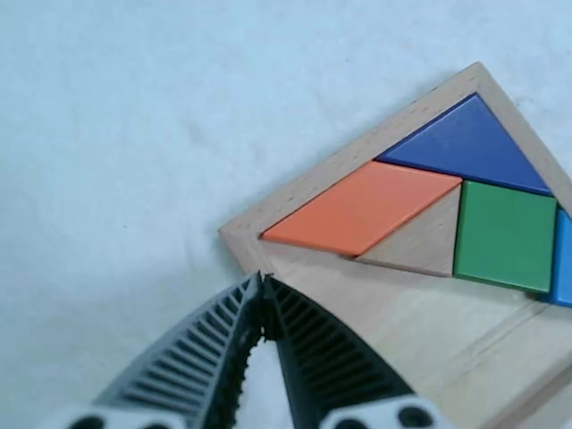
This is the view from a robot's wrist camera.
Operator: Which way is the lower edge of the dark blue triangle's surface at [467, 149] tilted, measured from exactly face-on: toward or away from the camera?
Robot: Toward.
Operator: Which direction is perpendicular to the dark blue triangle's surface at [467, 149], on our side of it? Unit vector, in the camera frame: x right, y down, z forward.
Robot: x=0.06, y=-0.19, z=-0.98
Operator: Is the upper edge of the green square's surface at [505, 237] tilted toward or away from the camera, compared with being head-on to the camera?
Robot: Away.
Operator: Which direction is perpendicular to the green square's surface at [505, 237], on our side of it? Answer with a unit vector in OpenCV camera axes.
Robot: x=0.06, y=-0.18, z=-0.98
